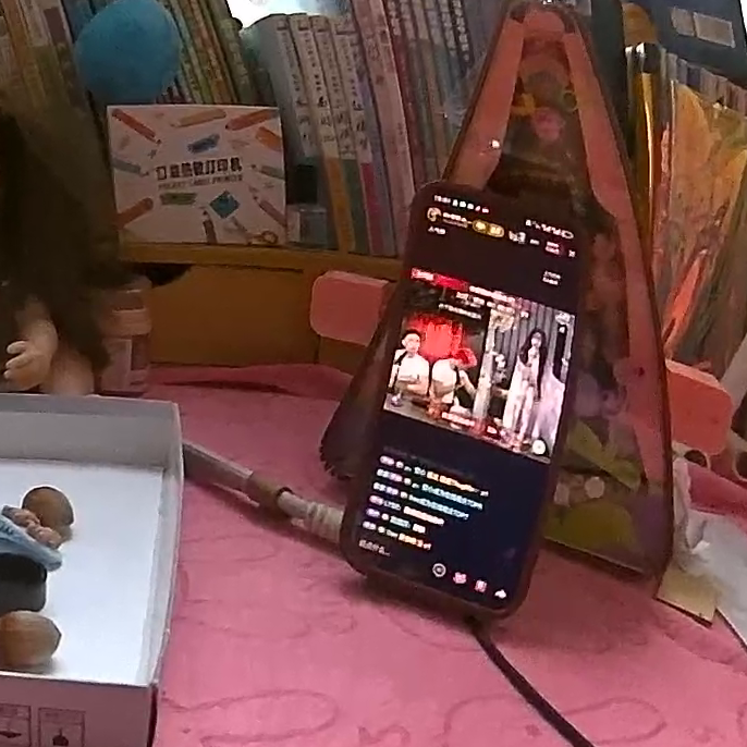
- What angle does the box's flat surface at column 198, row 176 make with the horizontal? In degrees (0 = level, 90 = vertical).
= 87°
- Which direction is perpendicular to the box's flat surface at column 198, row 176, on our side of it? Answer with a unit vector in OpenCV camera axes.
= [0.28, 0.23, -0.93]
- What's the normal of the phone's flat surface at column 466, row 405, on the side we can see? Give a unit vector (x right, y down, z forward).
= [-0.06, -0.28, -0.96]
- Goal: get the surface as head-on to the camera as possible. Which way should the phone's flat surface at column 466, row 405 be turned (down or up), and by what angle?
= turn it down by 14°
